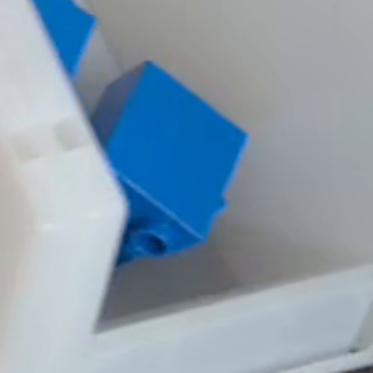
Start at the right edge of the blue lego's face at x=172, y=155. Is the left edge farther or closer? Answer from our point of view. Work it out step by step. Normal (right, down, forward): [0.63, -0.38, -0.68]
Result: closer
